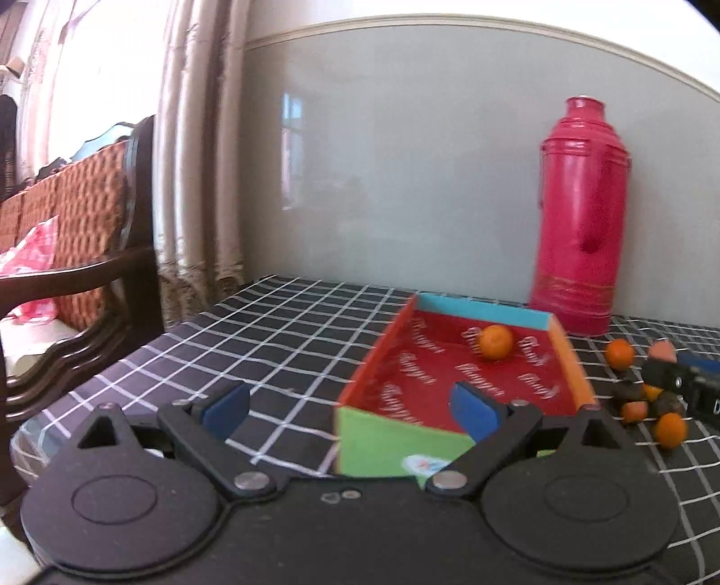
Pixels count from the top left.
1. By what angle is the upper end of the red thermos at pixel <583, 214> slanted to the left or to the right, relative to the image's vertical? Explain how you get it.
Ends: upper <584, 96>; lower <564, 332>
Result: 5° right
